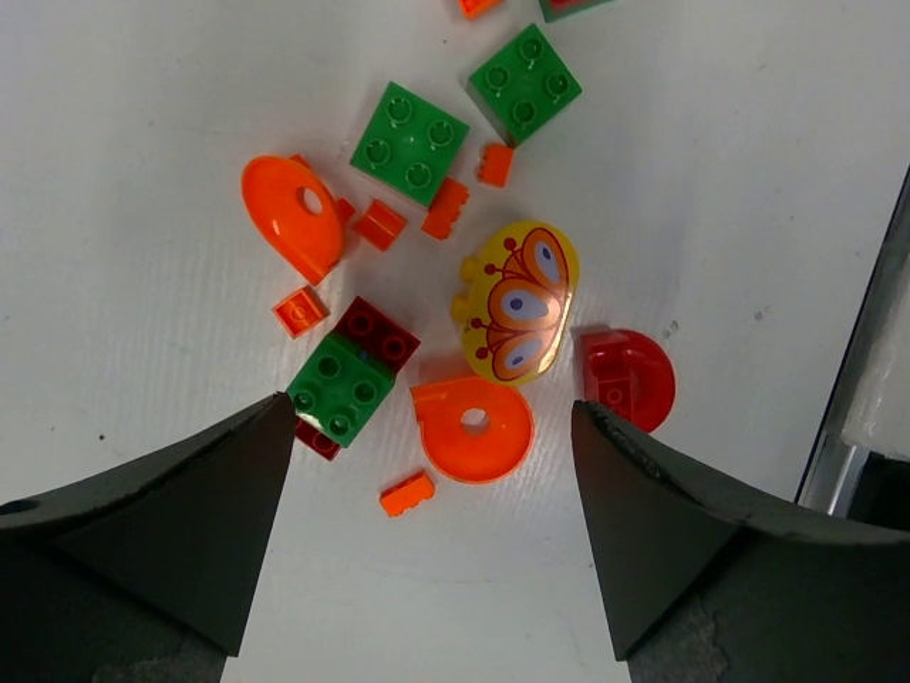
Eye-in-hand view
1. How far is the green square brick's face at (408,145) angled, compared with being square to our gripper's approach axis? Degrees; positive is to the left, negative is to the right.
-6
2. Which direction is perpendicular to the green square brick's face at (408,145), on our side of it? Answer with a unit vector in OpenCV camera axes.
[0.07, 0.17, -0.98]
